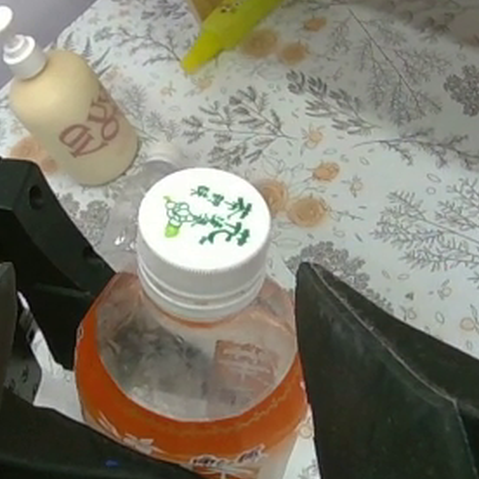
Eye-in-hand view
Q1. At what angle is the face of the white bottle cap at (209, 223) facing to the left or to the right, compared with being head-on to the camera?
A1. Left by 3 deg.

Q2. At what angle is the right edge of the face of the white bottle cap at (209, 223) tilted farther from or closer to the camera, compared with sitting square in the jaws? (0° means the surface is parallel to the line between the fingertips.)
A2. Closer by 6 deg.

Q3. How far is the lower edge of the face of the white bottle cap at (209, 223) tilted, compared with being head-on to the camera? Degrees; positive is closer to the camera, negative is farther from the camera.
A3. 35

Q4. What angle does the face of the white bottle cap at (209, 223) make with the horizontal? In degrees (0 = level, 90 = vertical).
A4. 18 deg.

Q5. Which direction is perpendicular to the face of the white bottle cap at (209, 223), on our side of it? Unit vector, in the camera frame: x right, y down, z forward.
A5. (-0.01, -0.55, -0.83)

